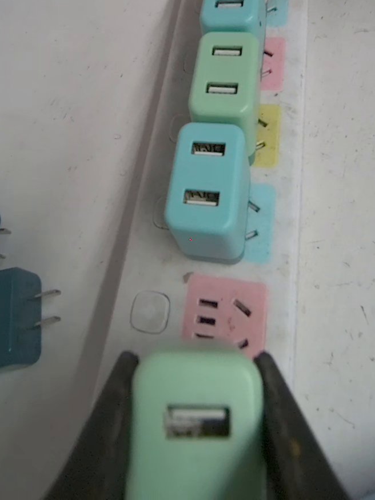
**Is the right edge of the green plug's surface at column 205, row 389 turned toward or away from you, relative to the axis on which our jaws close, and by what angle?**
Away by 1 degree.

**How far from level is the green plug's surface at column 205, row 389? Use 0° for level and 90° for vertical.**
14 degrees.

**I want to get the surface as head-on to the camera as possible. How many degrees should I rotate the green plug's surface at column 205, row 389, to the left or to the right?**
Turn it left by 3 degrees.

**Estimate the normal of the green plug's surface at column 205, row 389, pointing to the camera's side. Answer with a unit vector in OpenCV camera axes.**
[0.00, -0.08, -1.00]

